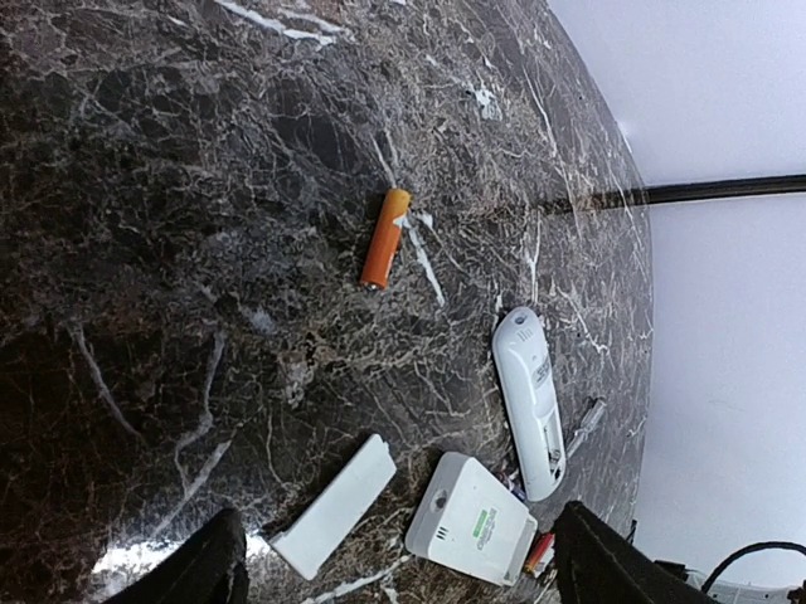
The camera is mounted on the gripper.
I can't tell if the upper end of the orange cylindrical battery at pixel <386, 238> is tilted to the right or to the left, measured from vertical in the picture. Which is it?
Right.
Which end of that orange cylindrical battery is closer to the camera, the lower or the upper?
Lower.
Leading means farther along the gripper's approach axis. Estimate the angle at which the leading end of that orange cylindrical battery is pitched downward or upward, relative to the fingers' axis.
Up by 50°.
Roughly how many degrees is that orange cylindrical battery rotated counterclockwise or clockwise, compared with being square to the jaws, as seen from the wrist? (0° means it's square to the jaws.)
CW by 20°.
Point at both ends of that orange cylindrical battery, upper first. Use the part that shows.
<400, 189> and <372, 287>
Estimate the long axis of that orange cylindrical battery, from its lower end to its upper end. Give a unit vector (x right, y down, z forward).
(0.25, -0.93, 0.27)
